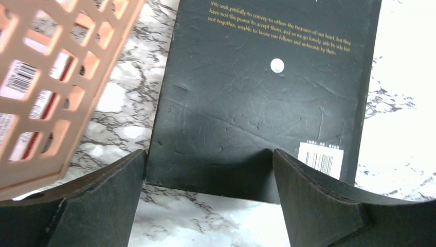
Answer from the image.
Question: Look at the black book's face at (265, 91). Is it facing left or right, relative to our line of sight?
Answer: right

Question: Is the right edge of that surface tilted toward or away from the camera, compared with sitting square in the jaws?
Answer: away from the camera

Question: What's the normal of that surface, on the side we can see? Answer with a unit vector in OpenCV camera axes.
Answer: [0.15, -0.04, -0.99]

